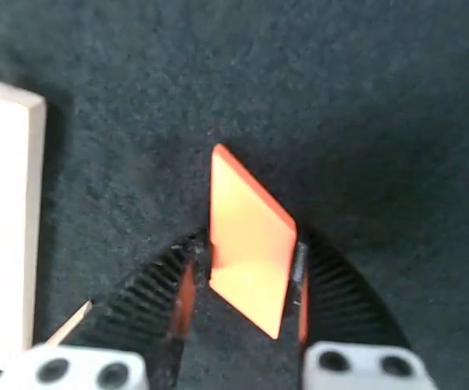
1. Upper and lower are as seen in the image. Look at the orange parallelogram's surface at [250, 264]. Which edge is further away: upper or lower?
lower
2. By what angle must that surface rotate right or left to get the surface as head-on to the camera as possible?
turn it right by 10°
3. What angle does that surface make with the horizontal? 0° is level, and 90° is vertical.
6°
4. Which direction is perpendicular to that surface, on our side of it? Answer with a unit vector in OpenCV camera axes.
[-0.16, 0.55, -0.82]
